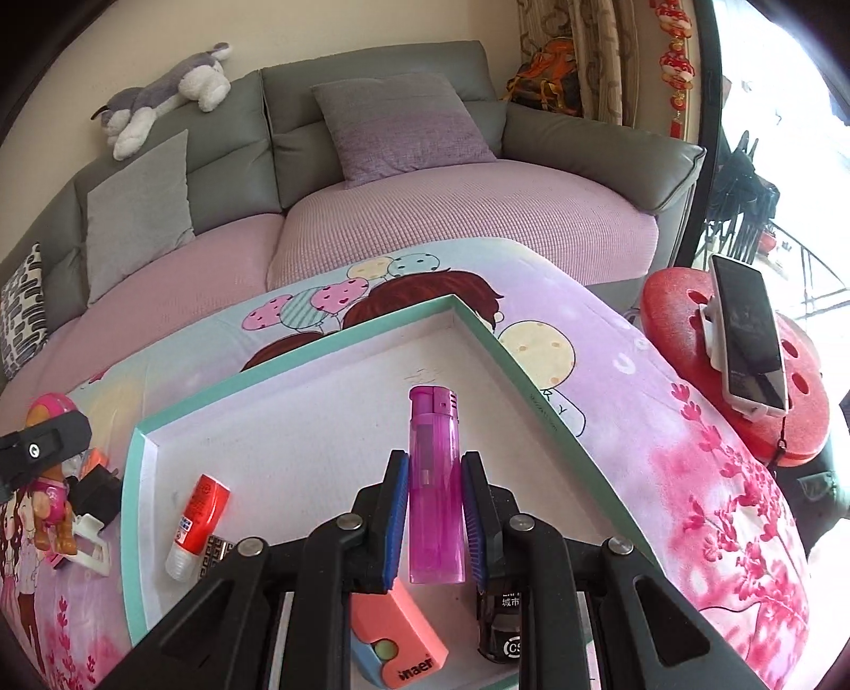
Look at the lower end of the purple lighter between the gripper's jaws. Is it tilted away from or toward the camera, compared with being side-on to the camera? Toward.
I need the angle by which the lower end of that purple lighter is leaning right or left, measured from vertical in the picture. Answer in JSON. {"direction": "right", "degrees": 3}
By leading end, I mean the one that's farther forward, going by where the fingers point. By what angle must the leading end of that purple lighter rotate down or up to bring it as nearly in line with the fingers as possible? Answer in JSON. {"turn": "down", "degrees": 40}
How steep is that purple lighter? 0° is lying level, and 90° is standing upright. 8 degrees.
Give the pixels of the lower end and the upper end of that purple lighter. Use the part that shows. x=440, y=584 and x=432, y=384
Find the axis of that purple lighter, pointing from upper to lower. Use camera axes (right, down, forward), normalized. (0.02, 0.76, -0.65)
